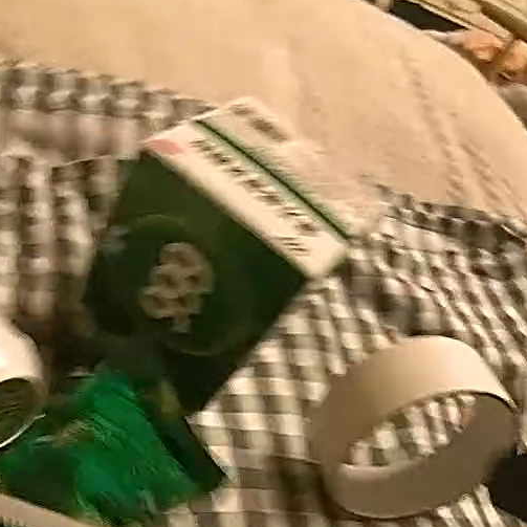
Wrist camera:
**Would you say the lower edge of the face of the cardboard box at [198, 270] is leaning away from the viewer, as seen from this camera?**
Yes.

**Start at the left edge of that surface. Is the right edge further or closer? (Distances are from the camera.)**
Closer.

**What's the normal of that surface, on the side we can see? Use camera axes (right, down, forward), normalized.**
[-0.46, 0.41, -0.78]

